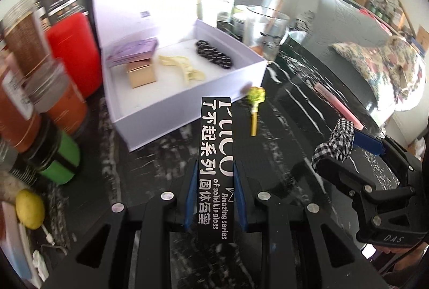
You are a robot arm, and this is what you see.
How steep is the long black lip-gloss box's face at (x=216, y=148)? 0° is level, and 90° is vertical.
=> 6°
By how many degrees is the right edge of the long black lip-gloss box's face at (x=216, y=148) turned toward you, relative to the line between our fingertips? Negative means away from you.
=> -1
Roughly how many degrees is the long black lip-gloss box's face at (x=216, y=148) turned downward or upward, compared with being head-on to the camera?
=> 20° upward
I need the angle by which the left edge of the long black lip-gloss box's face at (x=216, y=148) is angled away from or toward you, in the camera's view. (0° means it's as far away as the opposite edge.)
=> 3° toward me
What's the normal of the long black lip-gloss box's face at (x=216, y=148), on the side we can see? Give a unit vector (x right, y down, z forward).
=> [0.04, -0.37, -0.93]
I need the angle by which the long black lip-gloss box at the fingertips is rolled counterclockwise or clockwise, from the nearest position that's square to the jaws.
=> 2° clockwise
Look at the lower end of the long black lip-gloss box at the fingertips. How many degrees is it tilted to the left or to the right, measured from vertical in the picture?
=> 1° to the left
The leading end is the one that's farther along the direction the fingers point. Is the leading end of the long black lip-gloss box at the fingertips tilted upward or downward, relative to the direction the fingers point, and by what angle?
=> 46° upward
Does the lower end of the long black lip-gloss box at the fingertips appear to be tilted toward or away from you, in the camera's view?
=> toward me
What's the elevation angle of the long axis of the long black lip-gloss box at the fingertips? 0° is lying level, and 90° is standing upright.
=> 7°
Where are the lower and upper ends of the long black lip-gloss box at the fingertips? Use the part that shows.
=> (x=215, y=243) and (x=217, y=96)
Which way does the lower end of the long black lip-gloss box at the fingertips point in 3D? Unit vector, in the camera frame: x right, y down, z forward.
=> [-0.02, 0.93, -0.36]
